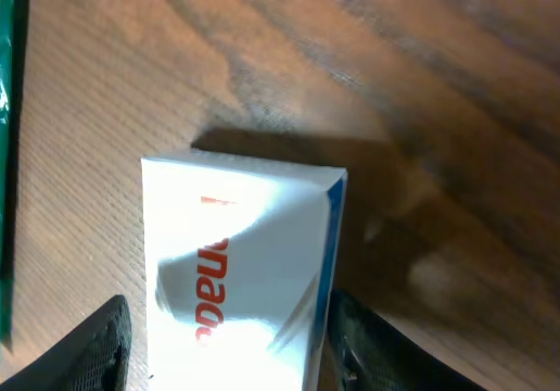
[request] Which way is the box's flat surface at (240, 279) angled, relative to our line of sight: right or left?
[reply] Left.
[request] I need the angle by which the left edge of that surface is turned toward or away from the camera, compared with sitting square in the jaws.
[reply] Away by 24°.
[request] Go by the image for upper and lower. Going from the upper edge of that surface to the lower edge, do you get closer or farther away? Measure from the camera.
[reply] Farther away.
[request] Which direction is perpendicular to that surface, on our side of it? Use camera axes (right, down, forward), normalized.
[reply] [-0.26, 0.23, -0.94]
